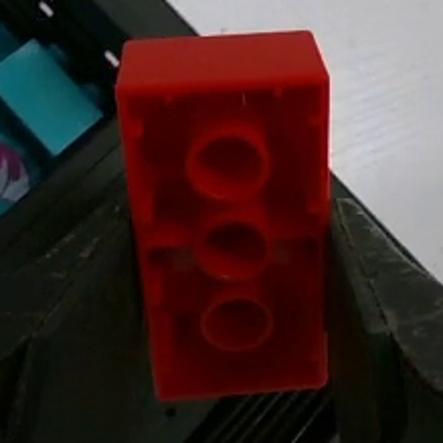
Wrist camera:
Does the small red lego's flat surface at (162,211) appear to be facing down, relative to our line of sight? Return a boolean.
true

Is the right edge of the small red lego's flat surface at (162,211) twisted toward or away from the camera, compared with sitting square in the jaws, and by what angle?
away by 3°

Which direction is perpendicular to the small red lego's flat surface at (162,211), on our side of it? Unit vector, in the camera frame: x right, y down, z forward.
x=0.02, y=0.53, z=-0.85

